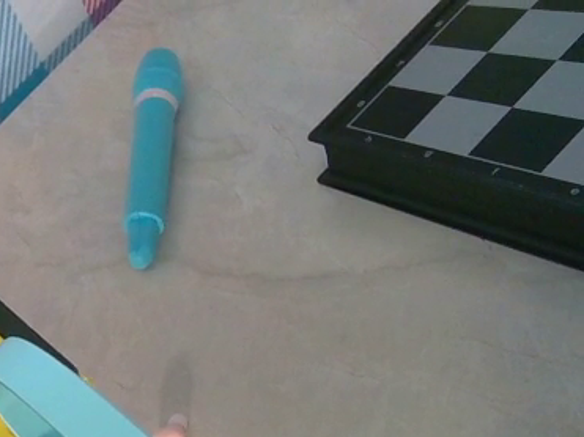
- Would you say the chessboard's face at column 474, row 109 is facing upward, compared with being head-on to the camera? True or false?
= true
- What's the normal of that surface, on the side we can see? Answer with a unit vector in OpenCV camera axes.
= x=-0.20, y=-0.68, z=-0.70
